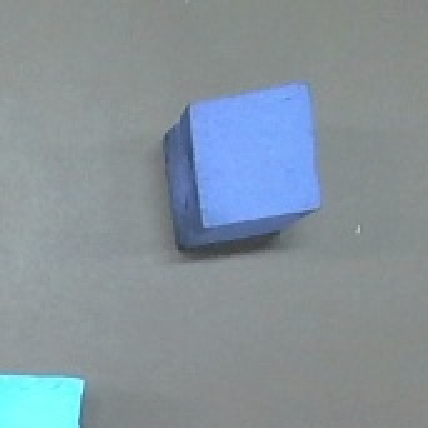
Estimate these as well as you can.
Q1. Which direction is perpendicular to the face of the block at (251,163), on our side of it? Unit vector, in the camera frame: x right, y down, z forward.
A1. x=0.17, y=-0.17, z=-0.97

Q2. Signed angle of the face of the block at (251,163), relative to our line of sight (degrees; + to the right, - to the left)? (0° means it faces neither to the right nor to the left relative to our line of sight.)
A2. 12

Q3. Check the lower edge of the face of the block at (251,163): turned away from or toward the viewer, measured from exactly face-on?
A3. Toward the viewer.

